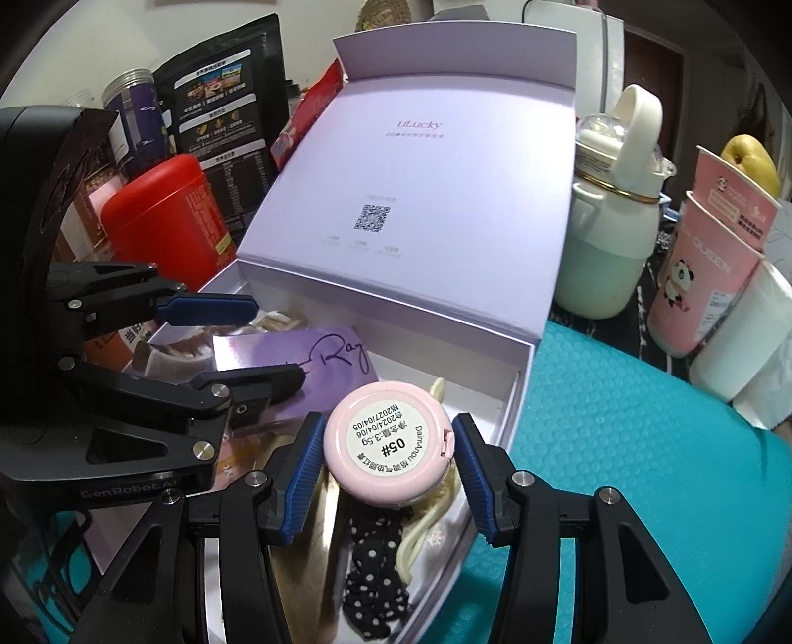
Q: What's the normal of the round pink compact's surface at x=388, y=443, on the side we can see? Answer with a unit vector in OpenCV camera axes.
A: (-0.08, -0.64, -0.76)
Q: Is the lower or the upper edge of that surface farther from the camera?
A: the upper edge
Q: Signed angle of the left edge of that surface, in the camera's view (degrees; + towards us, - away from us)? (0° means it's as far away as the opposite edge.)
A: -6
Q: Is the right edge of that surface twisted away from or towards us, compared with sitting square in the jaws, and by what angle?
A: towards us by 6 degrees
